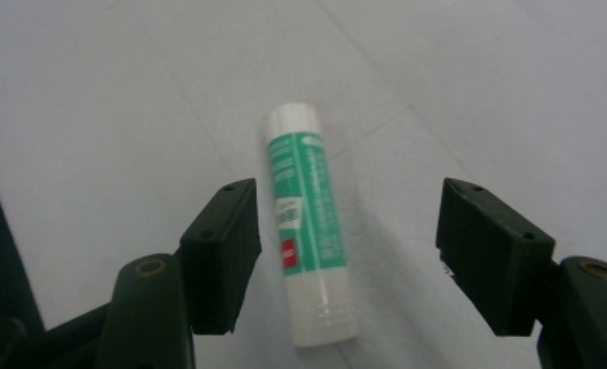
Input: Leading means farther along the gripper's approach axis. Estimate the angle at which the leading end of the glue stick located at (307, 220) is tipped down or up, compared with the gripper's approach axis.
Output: 59 degrees up
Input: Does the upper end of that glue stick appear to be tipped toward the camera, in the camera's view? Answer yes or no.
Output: No
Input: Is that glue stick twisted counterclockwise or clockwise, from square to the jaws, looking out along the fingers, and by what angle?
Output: 10 degrees counterclockwise
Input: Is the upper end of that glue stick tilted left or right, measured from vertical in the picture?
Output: Left
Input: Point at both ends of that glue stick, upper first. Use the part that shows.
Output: (290, 103) and (324, 344)
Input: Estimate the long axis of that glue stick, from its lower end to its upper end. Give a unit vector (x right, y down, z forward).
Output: [-0.14, -0.96, 0.24]
